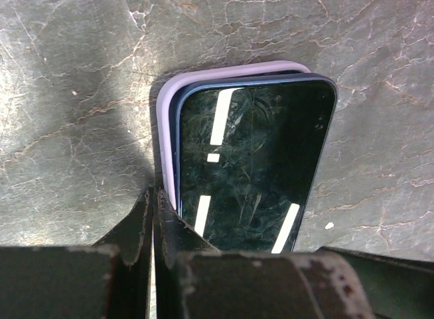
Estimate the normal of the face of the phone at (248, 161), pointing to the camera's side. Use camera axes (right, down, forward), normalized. [0.38, 0.45, -0.81]
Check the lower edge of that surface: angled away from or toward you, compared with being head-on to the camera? away
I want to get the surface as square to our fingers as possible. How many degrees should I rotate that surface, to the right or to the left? turn it left by 12 deg
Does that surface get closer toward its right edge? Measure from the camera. no
